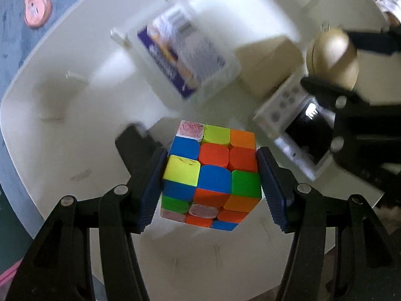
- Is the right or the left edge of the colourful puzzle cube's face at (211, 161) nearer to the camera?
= left
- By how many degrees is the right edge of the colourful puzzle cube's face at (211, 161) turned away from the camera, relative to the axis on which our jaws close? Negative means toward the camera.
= 10
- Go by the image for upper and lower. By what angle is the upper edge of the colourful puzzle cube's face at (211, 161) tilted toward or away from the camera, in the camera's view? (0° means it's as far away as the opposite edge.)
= away by 39 degrees
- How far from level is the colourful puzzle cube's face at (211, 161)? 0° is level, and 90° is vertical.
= 54 degrees
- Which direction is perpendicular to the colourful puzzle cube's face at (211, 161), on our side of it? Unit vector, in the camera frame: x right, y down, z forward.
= [0.15, -0.66, -0.74]
